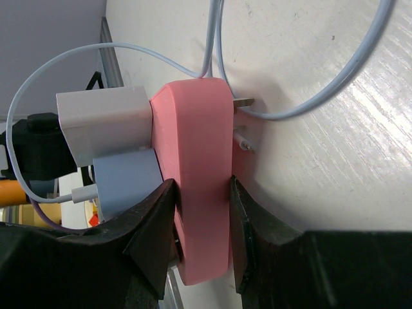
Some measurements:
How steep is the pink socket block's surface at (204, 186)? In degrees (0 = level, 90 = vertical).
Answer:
80°
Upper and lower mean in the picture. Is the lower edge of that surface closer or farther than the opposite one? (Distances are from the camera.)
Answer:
farther
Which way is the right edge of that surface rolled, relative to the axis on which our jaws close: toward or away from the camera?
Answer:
away from the camera
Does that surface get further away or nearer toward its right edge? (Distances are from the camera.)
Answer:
further away
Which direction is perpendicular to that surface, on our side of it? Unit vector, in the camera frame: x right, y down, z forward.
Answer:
(0.31, 0.43, -0.85)
